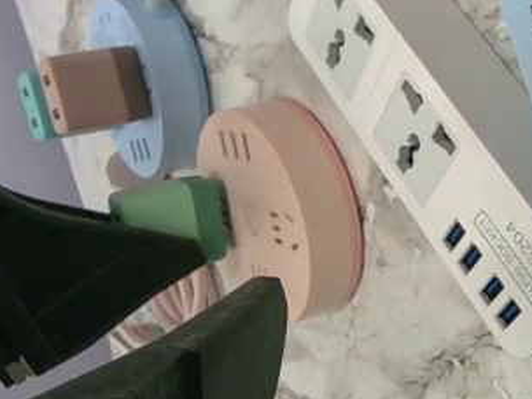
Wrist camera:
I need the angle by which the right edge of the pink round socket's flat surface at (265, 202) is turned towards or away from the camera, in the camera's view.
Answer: 64 degrees towards.
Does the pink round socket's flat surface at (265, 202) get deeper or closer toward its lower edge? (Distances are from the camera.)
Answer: Deeper.
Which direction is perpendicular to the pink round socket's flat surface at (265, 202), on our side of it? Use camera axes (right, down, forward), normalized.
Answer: (-0.87, 0.24, -0.42)
